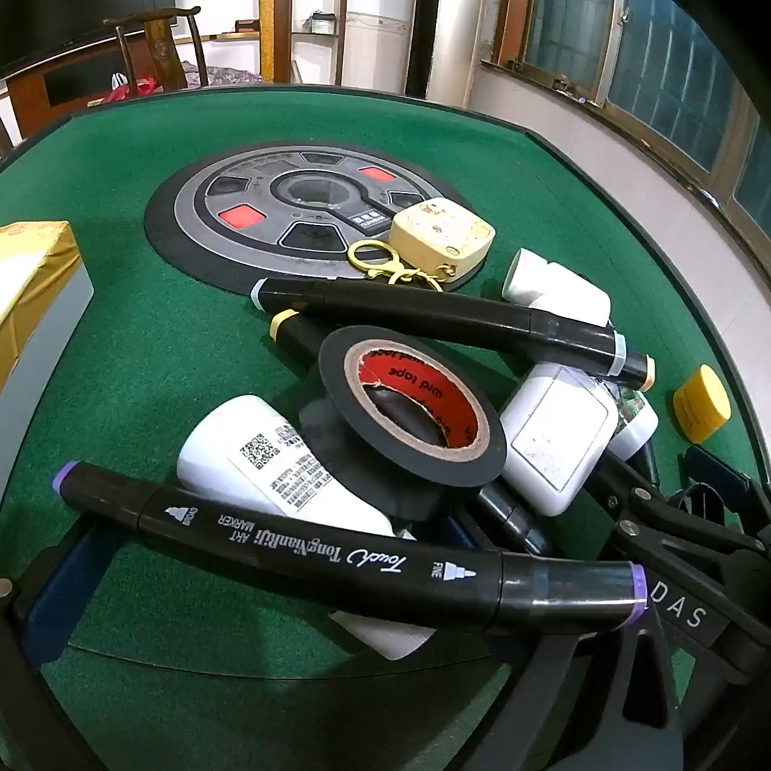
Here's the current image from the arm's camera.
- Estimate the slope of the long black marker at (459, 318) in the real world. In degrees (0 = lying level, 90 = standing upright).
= 17 degrees
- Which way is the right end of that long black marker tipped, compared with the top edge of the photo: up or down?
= Down
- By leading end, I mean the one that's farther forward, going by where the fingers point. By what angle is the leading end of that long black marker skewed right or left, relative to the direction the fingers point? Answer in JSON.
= {"direction": "left", "degrees": 56}
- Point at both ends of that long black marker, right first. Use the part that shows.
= (656, 370) and (251, 289)
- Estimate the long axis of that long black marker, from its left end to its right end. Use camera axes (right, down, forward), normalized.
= [0.94, 0.22, -0.25]
